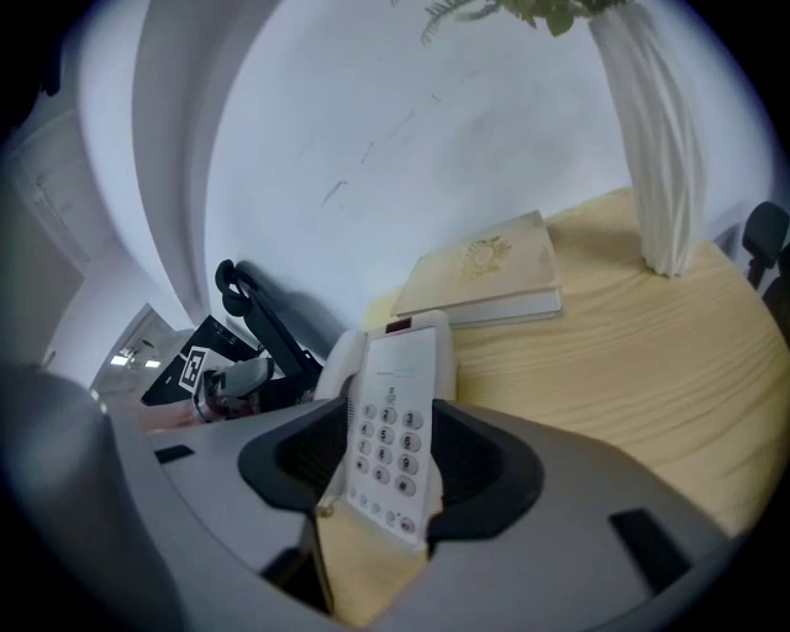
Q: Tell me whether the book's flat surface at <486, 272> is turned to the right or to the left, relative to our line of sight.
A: to the left
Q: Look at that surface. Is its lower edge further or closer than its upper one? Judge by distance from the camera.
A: closer
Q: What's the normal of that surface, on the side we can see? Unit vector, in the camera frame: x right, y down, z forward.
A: x=-0.63, y=-0.59, z=-0.50
